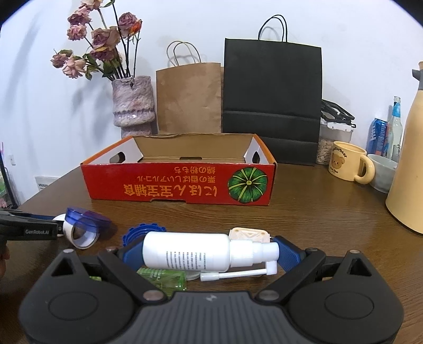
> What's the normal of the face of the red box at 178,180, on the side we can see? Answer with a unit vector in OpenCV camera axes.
x=-0.07, y=0.43, z=-0.90
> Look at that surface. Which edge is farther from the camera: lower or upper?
The lower edge.
